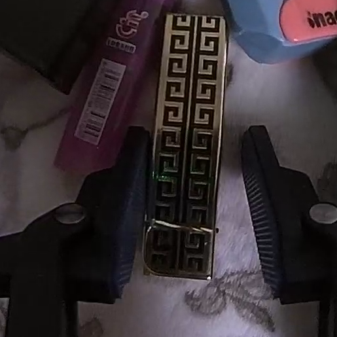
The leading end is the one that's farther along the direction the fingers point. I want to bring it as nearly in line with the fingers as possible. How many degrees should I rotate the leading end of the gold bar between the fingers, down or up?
turn it down by 57 deg
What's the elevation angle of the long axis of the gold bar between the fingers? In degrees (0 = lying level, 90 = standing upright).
0 deg
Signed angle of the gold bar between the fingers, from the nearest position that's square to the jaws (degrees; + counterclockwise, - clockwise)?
-4
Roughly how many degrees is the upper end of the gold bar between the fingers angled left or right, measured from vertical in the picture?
right by 3 deg
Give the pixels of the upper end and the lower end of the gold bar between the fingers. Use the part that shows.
<194, 14> and <179, 278>
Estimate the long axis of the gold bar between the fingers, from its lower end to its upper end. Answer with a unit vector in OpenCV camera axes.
[0.06, -1.00, -0.03]
